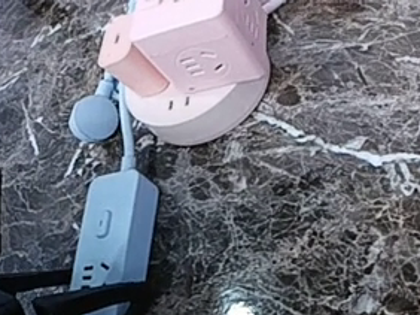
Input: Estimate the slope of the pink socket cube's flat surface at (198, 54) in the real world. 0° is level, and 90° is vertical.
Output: 89°
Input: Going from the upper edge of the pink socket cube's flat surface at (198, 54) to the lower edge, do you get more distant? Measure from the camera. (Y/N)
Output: Y
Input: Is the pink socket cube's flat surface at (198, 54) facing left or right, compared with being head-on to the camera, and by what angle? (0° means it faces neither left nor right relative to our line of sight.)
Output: 8° left
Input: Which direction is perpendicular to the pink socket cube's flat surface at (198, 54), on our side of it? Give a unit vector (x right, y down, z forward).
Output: [-0.09, 0.86, -0.50]
